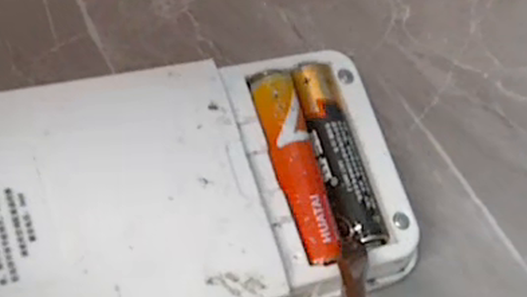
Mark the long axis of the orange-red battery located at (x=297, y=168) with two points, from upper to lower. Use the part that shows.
(x=264, y=71) and (x=330, y=263)
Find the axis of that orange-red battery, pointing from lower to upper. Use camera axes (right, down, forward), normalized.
[-0.28, -0.79, 0.55]
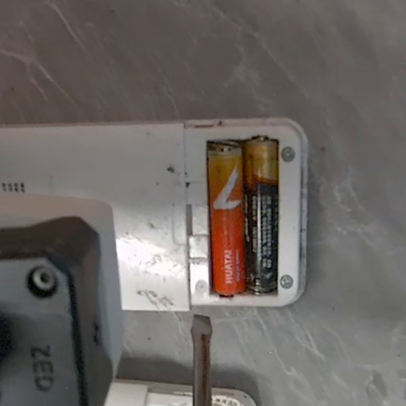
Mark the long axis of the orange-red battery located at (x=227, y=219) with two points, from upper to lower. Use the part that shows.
(x=222, y=140) and (x=231, y=295)
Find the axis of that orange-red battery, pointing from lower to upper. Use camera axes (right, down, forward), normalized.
[-0.06, -1.00, 0.01]
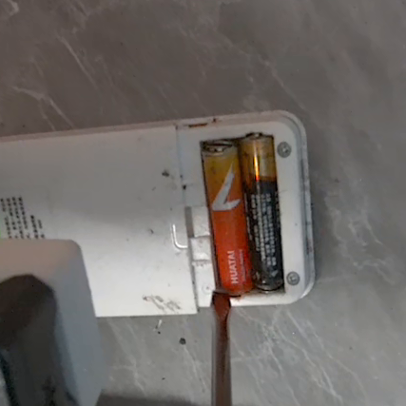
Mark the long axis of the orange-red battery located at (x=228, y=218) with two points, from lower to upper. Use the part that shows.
(x=238, y=296) and (x=218, y=140)
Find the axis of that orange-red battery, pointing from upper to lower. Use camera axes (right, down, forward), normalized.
[0.14, 0.98, 0.12]
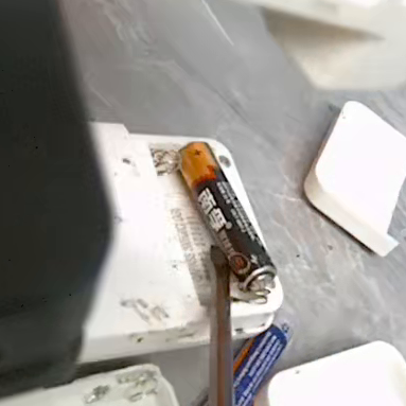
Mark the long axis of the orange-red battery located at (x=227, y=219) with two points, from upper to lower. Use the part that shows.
(x=187, y=144) and (x=267, y=294)
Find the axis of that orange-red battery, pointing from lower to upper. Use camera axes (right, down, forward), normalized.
[-0.44, -0.79, 0.42]
